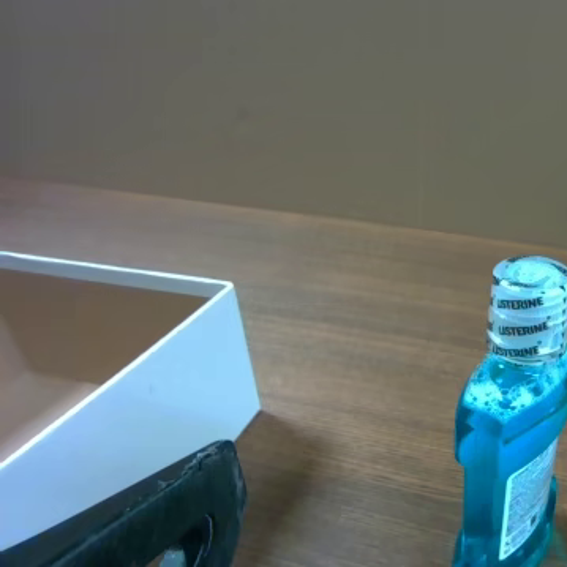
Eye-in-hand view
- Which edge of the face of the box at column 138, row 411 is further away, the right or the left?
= right
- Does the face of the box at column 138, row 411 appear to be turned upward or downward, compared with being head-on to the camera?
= down
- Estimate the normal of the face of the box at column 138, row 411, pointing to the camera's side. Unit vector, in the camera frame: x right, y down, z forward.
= [0.88, 0.14, -0.46]
